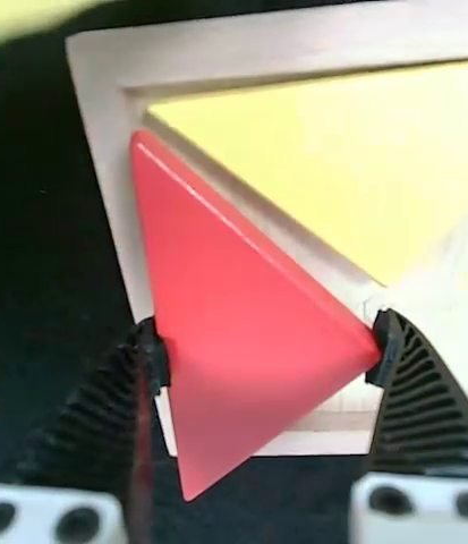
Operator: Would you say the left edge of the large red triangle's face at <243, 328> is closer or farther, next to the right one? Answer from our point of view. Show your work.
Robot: Normal (right, down, forward): (-0.19, 0.44, -0.88)
Result: Farther
